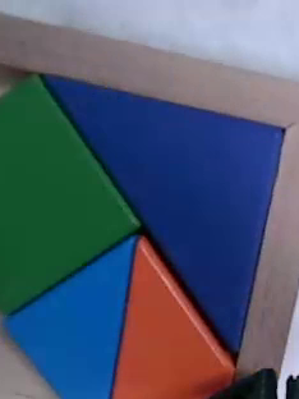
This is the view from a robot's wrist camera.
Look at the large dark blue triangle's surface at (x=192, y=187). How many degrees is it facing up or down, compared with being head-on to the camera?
2° up
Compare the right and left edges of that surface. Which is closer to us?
Right
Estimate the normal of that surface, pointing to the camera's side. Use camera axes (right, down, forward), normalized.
[-0.23, -0.01, -0.97]
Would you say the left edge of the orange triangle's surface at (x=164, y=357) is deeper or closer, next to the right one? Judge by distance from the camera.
Deeper
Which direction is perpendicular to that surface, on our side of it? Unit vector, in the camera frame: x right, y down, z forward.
[-0.22, 0.01, -0.98]
